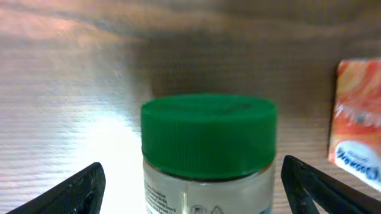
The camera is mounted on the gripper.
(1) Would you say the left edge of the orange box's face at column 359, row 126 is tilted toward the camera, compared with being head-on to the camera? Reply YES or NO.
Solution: NO
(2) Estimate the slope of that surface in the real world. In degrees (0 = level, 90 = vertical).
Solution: 89 degrees
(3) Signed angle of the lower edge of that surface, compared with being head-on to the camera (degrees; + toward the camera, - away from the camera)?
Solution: -6
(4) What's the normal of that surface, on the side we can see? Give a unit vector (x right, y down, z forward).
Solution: [-1.00, 0.04, -0.06]
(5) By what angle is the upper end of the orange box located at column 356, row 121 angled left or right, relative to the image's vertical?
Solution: 0 degrees
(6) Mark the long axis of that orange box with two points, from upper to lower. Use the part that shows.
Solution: column 356, row 59 and column 356, row 185
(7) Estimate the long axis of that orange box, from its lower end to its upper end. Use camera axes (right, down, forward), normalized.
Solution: [-0.04, -1.00, -0.05]
